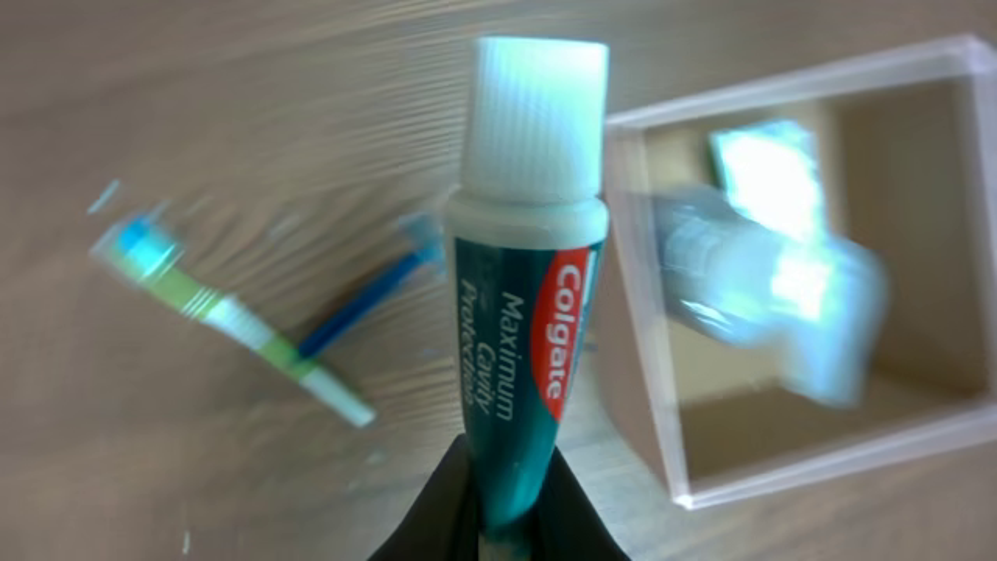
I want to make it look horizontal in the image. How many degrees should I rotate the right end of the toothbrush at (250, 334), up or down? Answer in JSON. {"turn": "up", "degrees": 34}
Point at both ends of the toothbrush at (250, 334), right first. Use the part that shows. (373, 418) and (104, 235)
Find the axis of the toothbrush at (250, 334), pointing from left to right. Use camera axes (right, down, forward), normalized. [0.80, 0.59, 0.11]
